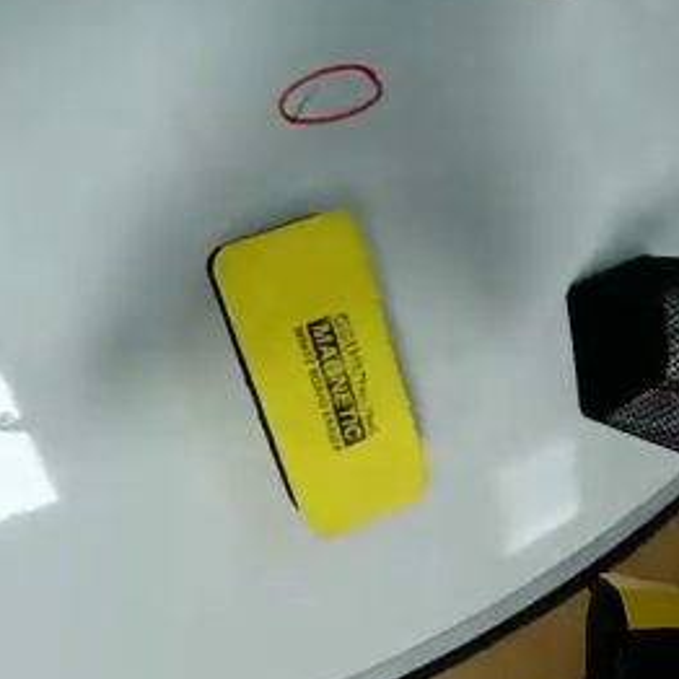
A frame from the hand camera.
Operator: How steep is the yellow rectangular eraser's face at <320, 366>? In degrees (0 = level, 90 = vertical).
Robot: 3°
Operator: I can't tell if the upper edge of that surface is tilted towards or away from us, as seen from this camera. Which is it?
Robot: towards
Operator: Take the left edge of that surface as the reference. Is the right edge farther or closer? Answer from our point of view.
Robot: farther
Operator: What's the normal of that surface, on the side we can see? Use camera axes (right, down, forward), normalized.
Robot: (0.30, 0.14, -0.94)
